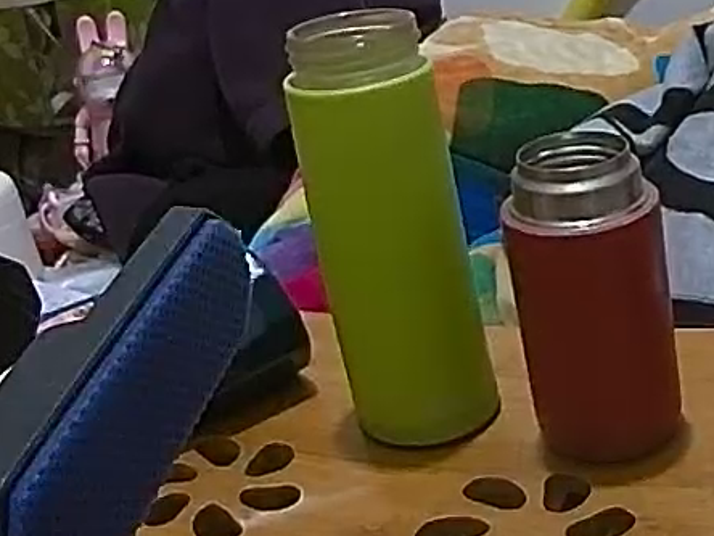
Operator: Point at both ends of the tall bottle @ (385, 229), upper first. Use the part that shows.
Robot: (341, 12) and (439, 443)
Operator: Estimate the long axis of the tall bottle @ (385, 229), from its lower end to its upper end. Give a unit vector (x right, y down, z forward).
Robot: [-0.20, -0.90, -0.39]
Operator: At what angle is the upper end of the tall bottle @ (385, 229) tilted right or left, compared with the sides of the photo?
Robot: 13° left
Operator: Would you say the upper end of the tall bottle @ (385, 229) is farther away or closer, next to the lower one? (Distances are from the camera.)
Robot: Closer
